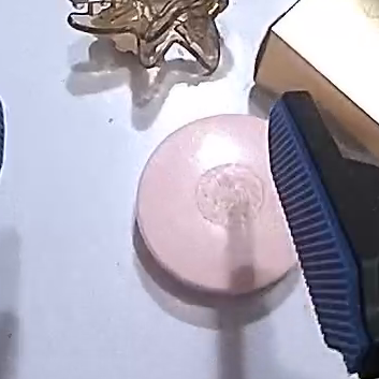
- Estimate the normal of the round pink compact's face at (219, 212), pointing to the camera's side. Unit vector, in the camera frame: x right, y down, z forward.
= [0.01, -0.20, -0.98]
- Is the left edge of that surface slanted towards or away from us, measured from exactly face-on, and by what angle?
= towards by 3°
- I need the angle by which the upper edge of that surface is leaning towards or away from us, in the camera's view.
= away by 10°
